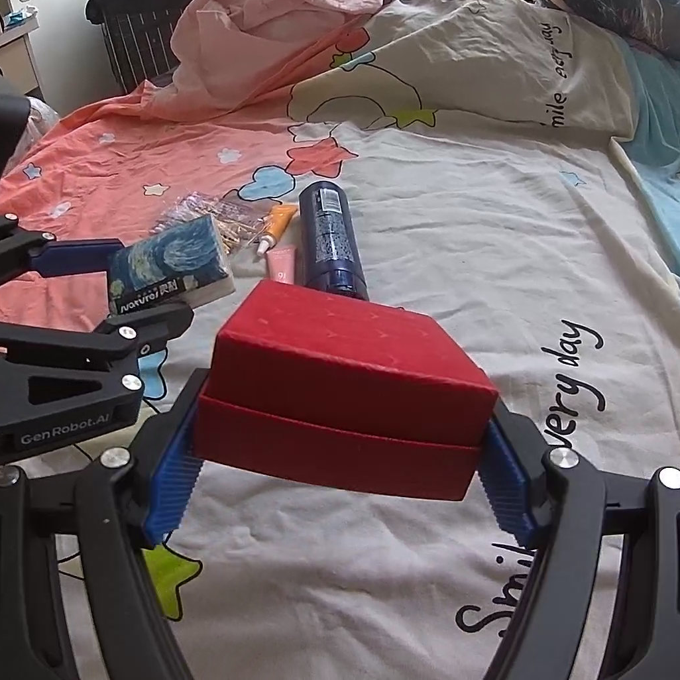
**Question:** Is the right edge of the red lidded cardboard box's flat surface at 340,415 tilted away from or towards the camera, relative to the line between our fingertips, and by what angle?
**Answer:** Away by 1 degree.

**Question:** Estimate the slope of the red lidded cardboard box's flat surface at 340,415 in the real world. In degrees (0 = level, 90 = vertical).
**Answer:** 53 degrees.

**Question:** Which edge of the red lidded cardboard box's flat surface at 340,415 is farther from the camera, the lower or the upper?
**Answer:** Lower.

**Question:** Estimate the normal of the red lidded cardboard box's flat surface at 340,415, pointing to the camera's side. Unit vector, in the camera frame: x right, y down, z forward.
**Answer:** x=0.03, y=0.28, z=-0.96

